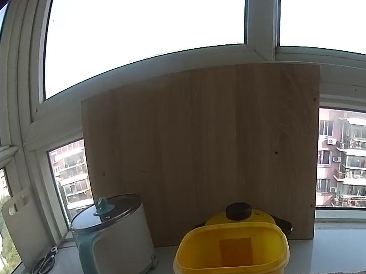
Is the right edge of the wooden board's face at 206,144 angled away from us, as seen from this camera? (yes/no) no
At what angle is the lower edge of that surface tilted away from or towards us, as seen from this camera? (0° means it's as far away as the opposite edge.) 4° away from us
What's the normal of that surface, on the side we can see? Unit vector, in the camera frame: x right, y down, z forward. [-0.28, 0.05, -0.96]
